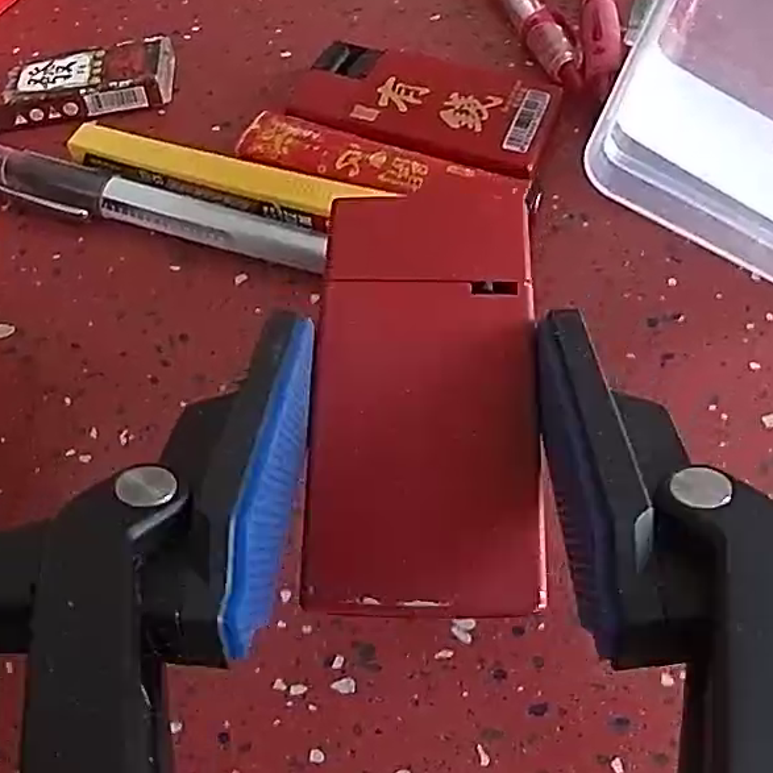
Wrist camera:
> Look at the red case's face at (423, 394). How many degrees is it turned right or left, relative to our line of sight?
left by 1°
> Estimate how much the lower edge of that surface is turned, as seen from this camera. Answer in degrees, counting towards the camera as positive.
20
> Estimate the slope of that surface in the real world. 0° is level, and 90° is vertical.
9°
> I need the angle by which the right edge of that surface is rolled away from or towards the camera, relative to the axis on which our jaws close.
towards by 1°
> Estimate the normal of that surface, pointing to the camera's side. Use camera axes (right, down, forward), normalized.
(-0.05, -0.35, -0.94)
